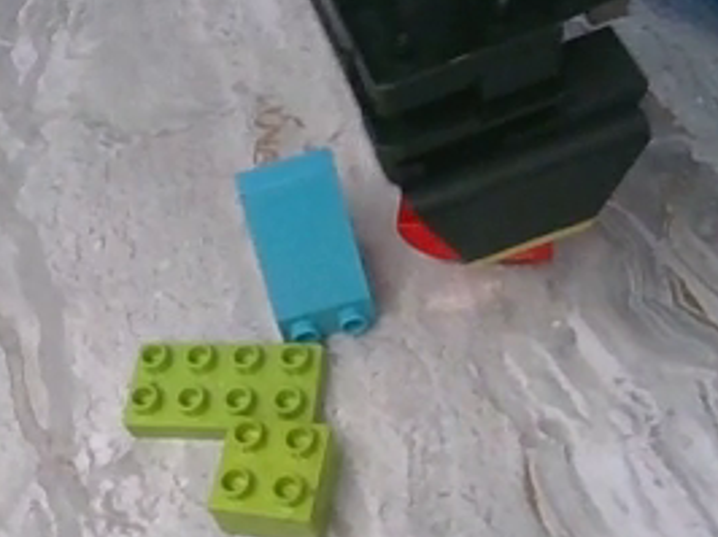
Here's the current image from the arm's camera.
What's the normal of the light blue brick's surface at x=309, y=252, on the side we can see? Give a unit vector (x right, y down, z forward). (0.01, 0.18, -0.98)
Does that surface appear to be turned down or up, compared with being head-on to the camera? down
